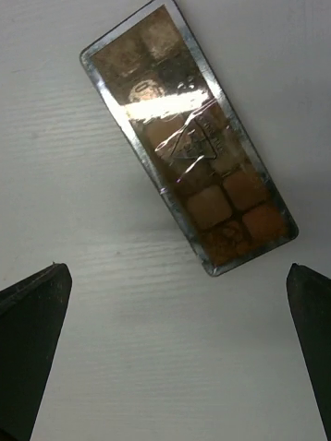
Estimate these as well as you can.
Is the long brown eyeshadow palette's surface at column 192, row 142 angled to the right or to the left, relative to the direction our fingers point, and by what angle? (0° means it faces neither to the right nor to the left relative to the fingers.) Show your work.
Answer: Normal (right, down, forward): x=-0.14, y=0.26, z=-0.95
Fingers: x=0.03, y=-0.76, z=0.66
Result: left by 6 deg
